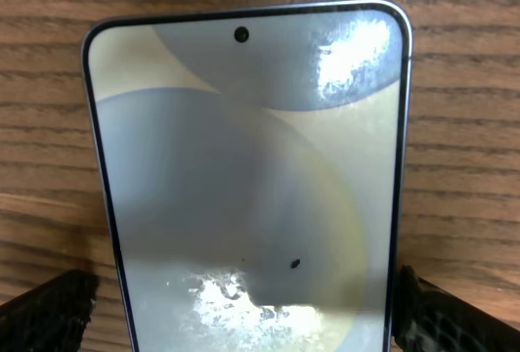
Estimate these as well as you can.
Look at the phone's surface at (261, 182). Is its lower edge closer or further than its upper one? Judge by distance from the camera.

Further

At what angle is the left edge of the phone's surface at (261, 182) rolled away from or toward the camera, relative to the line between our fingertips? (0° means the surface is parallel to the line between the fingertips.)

2 degrees away

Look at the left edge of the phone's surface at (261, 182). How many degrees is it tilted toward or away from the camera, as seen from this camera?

0 degrees

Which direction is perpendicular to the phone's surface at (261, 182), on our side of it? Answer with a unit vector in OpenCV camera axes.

[0.00, 0.28, -0.96]

